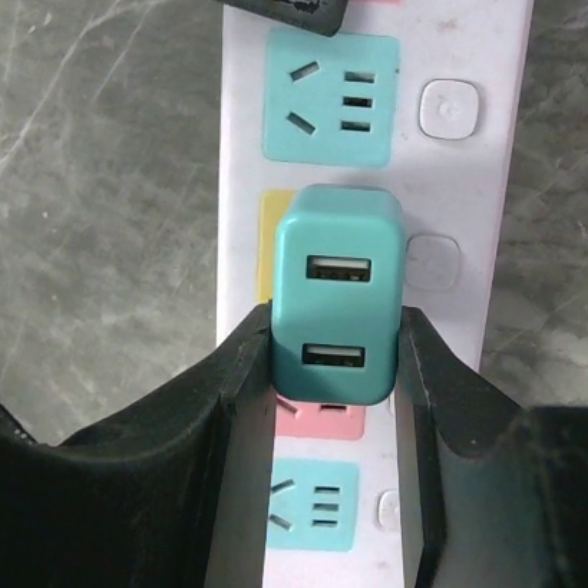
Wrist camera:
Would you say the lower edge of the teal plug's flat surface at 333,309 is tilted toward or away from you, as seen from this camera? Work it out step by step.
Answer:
Normal (right, down, forward): (-0.13, 0.24, -0.96)
Result: away
